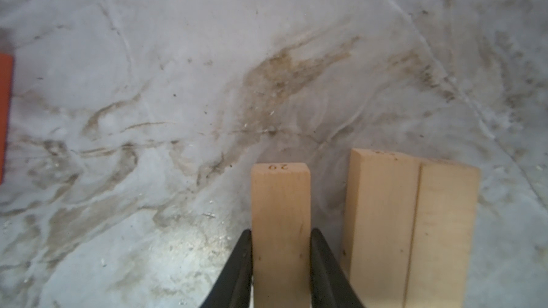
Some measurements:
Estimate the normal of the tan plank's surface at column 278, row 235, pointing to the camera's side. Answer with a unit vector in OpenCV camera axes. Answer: [-0.02, 0.12, -0.99]
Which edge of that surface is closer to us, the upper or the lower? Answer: upper
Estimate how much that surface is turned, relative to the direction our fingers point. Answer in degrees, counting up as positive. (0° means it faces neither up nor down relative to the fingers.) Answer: 28
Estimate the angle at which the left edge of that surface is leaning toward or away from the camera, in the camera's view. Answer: 0°
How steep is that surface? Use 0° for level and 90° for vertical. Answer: 5°
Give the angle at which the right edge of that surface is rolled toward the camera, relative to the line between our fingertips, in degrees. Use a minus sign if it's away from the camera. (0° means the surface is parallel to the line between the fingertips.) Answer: 0
